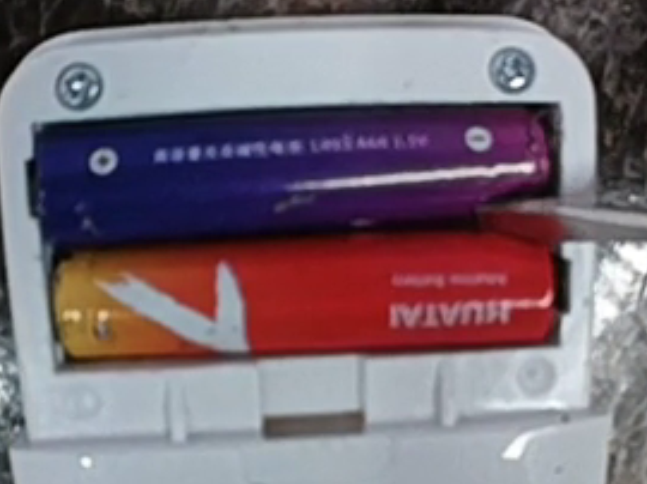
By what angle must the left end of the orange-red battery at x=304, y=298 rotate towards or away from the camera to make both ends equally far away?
Turn it away from the camera by 2 degrees.
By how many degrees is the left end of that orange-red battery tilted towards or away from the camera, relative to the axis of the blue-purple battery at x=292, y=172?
Away by 2 degrees.
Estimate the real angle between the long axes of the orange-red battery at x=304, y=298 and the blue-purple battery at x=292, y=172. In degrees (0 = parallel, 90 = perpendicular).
2 degrees.
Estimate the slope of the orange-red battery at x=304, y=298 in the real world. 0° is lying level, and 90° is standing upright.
1 degree.
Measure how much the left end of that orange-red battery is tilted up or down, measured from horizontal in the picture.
Down by 3 degrees.
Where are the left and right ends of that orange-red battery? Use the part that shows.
x=54, y=311 and x=555, y=287
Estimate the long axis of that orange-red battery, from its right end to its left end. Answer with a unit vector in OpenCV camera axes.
x=-1.00, y=0.04, z=-0.06
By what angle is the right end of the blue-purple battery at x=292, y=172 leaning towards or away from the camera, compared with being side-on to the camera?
Away by 4 degrees.
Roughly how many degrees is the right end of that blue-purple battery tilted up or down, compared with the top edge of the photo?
Up by 4 degrees.
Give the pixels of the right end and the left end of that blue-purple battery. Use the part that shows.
x=551, y=161 and x=33, y=193
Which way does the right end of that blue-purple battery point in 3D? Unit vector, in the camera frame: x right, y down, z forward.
x=0.99, y=-0.07, z=0.09
